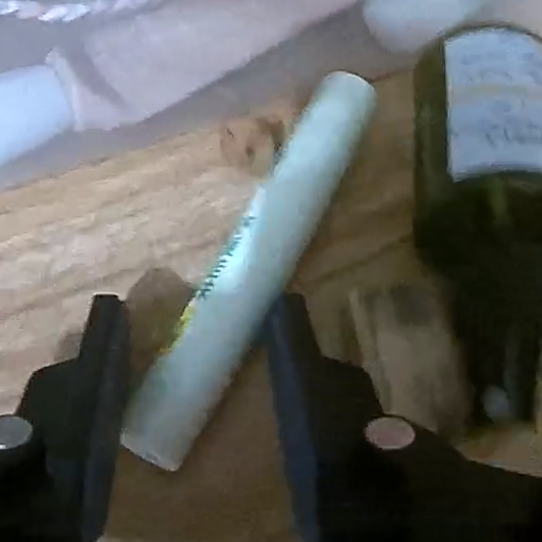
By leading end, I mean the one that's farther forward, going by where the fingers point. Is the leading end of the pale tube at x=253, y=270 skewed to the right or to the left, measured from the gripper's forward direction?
To the right
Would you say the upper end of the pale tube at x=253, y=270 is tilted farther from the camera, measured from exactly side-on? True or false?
True
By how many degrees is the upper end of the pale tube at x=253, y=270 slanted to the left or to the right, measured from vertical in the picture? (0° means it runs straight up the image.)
30° to the right
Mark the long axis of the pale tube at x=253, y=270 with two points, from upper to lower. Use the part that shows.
x=357, y=77 and x=141, y=457
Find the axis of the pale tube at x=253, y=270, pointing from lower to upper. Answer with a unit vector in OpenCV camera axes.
x=0.42, y=-0.78, z=0.46
